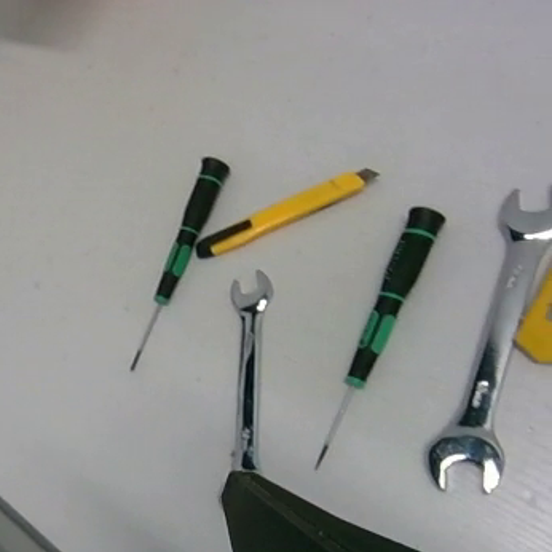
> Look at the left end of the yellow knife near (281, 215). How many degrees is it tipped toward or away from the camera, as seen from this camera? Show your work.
Ends: left (195, 254); right (376, 171)
Axis, right to left (right, down, forward): x=-0.92, y=0.38, z=0.10
Result: away by 4 degrees
